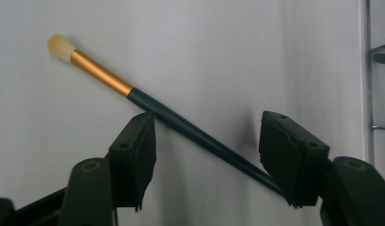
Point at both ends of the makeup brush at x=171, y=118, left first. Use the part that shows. x=49, y=39 and x=283, y=192
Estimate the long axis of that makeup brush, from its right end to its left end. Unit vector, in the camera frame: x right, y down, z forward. (-0.83, -0.55, -0.07)
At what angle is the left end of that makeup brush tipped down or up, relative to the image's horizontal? Up by 33 degrees
